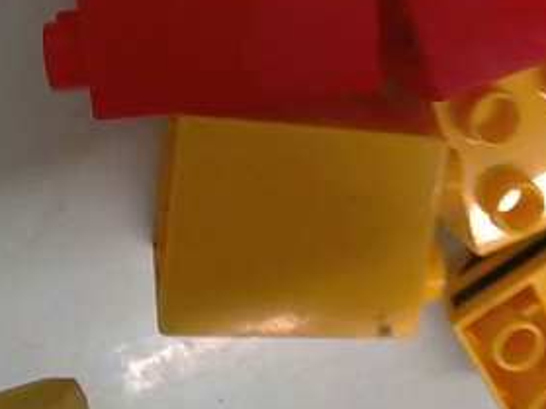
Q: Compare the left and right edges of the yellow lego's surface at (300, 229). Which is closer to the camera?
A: the left edge
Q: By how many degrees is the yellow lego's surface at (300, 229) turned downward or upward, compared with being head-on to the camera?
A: 21° downward
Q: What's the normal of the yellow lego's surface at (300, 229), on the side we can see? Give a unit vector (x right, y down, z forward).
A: (0.16, 0.33, -0.93)
